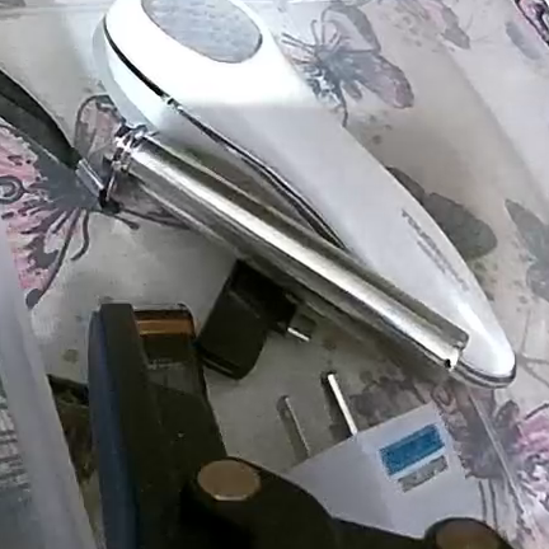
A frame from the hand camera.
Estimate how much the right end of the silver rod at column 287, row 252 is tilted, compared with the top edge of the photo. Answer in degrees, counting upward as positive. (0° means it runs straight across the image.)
-32
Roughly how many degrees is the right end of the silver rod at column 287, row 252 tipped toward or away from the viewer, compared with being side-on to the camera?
4° away
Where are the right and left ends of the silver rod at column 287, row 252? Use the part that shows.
column 461, row 360 and column 111, row 144
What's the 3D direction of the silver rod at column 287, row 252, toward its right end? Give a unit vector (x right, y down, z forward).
x=0.85, y=0.53, z=0.06
